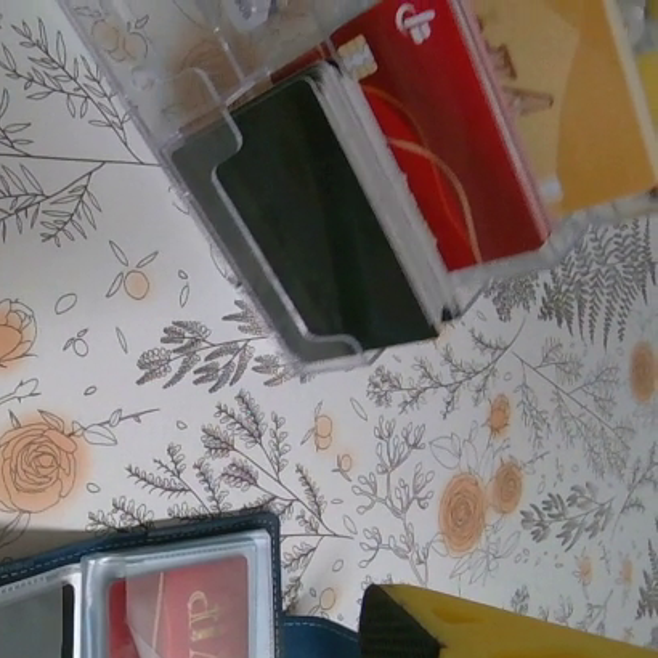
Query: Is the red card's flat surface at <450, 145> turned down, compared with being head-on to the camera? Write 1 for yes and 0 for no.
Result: 1
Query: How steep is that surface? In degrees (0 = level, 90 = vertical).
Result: 63 degrees
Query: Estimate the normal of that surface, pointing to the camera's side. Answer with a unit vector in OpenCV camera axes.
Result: [-0.15, 0.43, -0.89]
